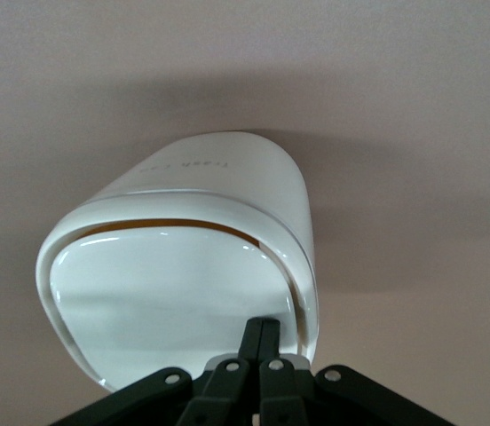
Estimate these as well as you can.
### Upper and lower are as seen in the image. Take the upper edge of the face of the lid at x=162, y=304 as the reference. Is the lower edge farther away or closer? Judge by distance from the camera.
farther away

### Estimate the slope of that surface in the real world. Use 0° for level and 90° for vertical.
1°

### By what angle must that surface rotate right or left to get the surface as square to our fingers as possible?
turn it right by 4°

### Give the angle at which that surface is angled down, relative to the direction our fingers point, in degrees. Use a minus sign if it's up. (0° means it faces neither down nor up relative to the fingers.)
20

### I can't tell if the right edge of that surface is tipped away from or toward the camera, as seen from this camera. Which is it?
toward the camera

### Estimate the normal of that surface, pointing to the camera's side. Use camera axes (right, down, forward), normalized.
[-0.17, 0.46, -0.87]

